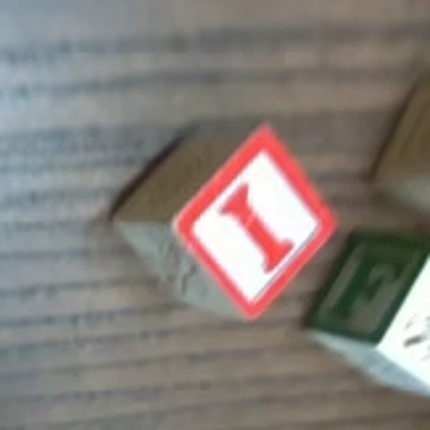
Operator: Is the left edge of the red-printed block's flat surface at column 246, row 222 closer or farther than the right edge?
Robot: Closer.
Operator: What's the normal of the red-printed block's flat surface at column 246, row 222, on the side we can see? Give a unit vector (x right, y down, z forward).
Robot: x=0.51, y=0.02, z=-0.86
